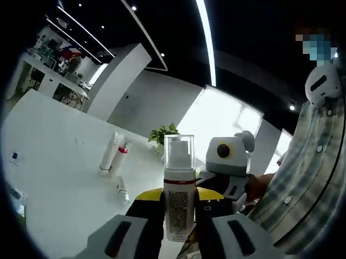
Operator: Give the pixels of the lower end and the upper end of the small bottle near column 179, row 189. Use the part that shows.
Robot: column 181, row 241 and column 177, row 135
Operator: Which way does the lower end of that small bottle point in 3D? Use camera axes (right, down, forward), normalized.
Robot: x=0.04, y=0.99, z=-0.12
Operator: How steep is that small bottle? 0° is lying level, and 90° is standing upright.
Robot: 55 degrees
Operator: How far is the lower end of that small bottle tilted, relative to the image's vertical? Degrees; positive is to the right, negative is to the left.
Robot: 2
